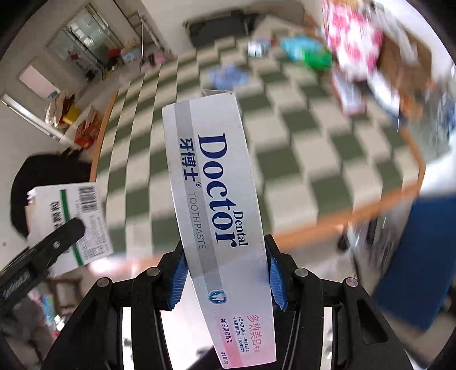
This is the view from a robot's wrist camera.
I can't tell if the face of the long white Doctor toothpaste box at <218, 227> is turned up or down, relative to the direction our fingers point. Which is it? up
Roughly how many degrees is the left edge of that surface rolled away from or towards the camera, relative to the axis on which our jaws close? towards the camera by 2 degrees
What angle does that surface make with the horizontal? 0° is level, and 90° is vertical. 24 degrees
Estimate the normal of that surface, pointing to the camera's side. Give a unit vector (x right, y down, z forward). (0.05, -0.04, -1.00)
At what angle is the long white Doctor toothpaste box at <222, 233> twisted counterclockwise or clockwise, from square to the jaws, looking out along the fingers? counterclockwise by 11 degrees
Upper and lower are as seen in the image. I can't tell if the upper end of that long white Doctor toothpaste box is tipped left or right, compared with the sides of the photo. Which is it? left
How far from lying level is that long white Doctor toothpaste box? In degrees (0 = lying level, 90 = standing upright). 20 degrees
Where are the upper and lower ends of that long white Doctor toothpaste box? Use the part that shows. <198, 96> and <251, 366>
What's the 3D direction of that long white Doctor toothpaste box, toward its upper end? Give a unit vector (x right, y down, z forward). (-0.18, -0.98, 0.03)
